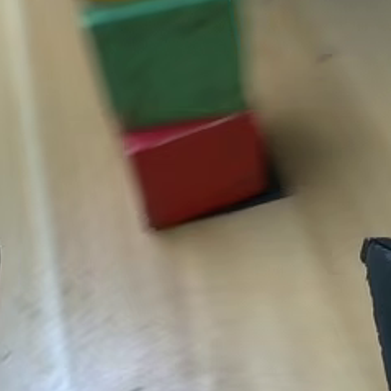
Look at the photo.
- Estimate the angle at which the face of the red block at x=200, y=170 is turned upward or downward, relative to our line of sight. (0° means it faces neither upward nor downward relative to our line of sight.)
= 45 deg downward
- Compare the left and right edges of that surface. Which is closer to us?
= The left edge
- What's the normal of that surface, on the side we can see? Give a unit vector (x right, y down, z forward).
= x=0.32, y=0.69, z=-0.65
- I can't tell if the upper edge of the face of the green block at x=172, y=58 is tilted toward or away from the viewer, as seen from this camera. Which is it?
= Toward the viewer
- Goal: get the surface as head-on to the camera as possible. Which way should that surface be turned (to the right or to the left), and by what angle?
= Turn it 10 deg to the left
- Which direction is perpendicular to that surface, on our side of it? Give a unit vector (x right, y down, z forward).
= x=0.16, y=0.77, z=-0.62
